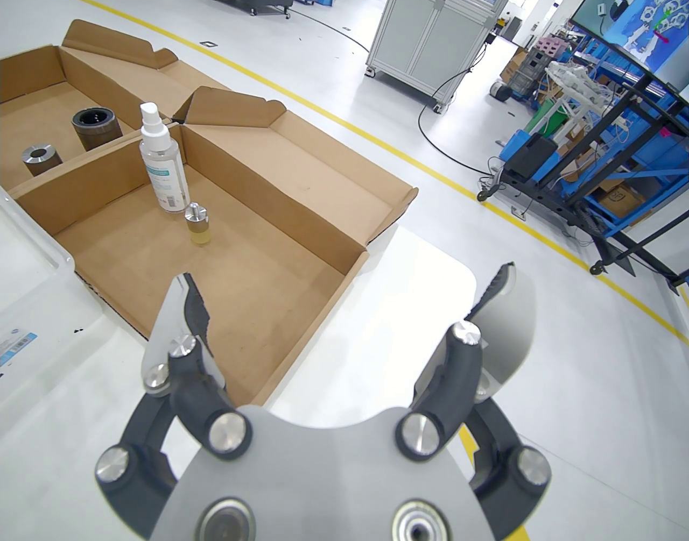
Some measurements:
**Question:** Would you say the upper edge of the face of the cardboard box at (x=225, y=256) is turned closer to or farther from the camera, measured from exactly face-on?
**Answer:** farther

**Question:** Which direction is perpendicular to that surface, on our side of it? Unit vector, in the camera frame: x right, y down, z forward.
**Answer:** (0.29, -0.49, -0.82)

